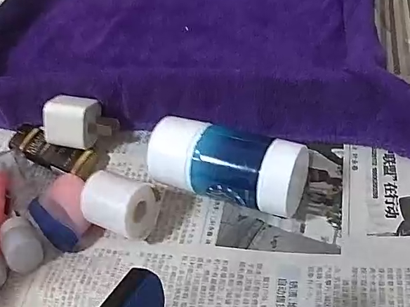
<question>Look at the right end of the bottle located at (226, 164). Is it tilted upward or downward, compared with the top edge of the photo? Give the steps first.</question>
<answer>Ends: right (305, 186); left (148, 142)
Result: Downward.</answer>
